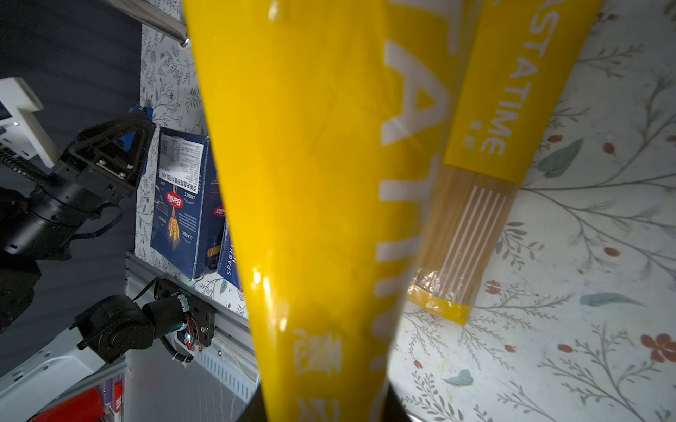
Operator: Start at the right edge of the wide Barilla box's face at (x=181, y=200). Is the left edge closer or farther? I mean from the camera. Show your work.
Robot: Normal (right, down, forward): x=-0.48, y=0.09, z=-0.87
Result: farther
